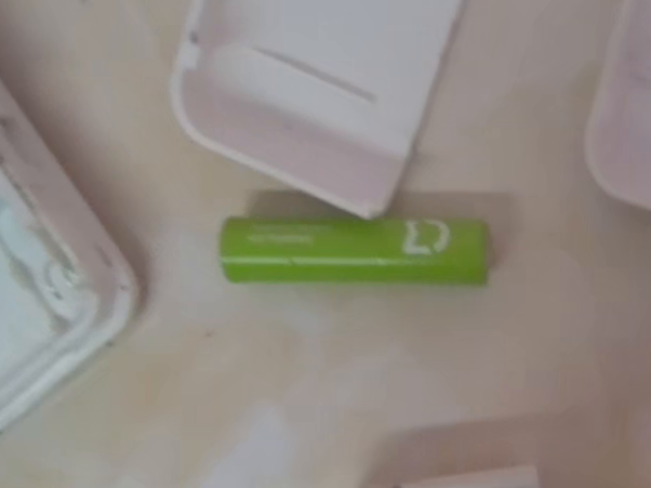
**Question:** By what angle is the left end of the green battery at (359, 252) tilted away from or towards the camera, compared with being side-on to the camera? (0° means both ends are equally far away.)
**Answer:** 15° away.

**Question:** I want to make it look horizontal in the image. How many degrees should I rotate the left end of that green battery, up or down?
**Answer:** Turn it 2° down.

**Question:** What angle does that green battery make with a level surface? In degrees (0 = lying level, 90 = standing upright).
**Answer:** 0°.

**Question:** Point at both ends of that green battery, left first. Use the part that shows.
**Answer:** (218, 248) and (490, 256)

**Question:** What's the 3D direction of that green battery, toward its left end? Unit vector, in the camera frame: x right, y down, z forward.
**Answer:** [-0.96, -0.01, 0.29]

